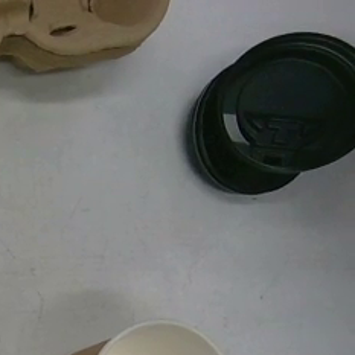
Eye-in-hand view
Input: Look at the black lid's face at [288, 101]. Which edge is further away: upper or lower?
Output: the upper edge
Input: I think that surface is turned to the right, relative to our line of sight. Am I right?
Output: yes
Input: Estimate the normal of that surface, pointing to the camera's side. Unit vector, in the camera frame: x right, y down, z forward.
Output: x=0.14, y=-0.13, z=-0.98
